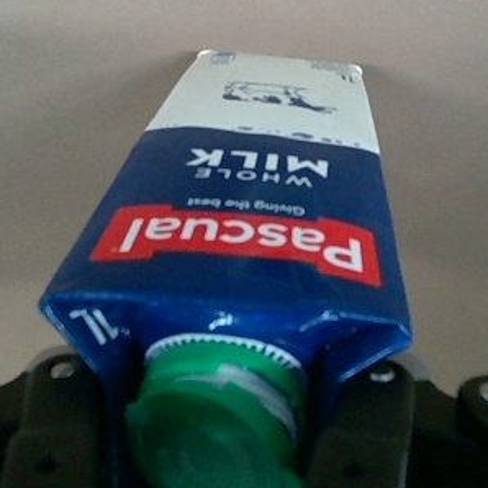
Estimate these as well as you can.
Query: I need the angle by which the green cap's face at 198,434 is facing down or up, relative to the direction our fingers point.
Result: Down by 5°.
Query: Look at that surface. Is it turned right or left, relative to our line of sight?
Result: Left.
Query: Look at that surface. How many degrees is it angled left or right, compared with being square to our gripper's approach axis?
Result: Left by 10°.
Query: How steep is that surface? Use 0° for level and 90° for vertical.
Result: 13°.
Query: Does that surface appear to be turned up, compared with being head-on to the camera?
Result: No.
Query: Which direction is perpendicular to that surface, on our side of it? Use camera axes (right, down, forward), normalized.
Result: [-0.23, 0.39, -0.89]
